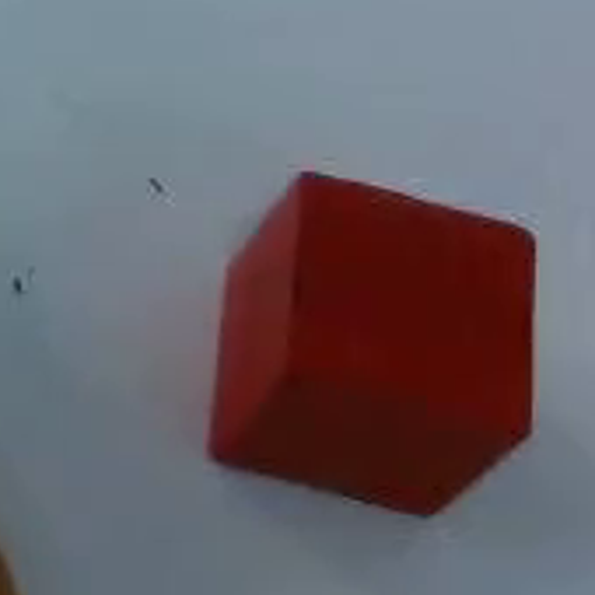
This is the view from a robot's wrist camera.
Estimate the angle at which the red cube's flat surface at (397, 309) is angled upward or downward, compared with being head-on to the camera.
Up by 28 degrees
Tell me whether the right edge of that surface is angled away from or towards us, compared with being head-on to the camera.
Away
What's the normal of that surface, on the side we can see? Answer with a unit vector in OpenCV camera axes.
[0.33, -0.43, -0.84]
